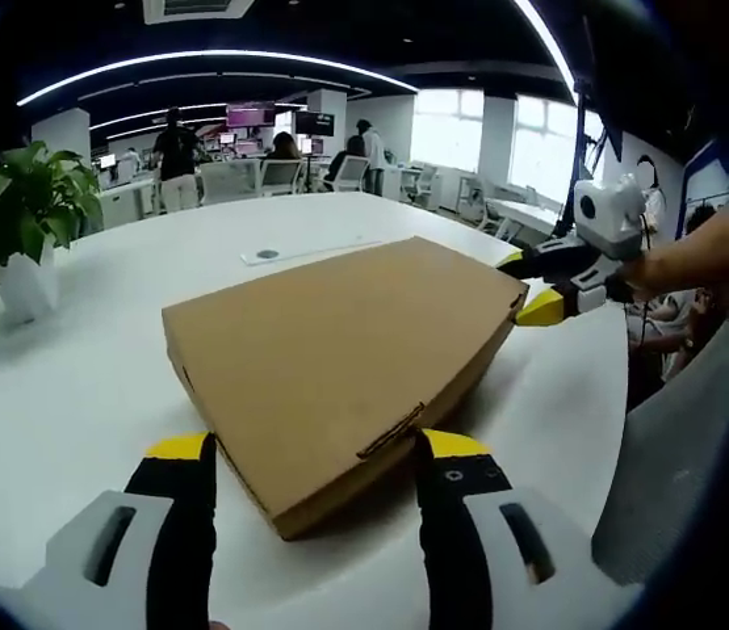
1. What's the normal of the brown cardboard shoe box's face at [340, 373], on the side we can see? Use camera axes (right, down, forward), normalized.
(0.14, -0.81, -0.57)
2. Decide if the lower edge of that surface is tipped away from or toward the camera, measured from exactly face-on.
Toward the camera.
